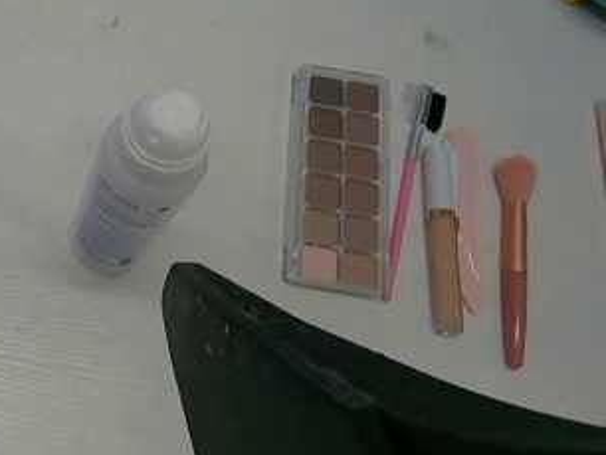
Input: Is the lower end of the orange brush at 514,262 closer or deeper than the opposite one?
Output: closer
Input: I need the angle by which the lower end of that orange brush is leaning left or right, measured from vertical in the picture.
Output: left by 1°
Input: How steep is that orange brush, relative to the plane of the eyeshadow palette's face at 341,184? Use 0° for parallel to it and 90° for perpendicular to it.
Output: 0°
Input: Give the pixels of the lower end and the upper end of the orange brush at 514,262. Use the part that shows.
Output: 513,368 and 516,157
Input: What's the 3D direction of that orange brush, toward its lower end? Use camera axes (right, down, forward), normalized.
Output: (-0.11, 0.93, -0.35)
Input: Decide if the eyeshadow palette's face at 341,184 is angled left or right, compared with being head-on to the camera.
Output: right
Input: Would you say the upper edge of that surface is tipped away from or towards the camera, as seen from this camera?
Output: away from the camera
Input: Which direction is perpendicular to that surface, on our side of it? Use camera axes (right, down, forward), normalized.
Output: (0.36, -0.30, -0.89)
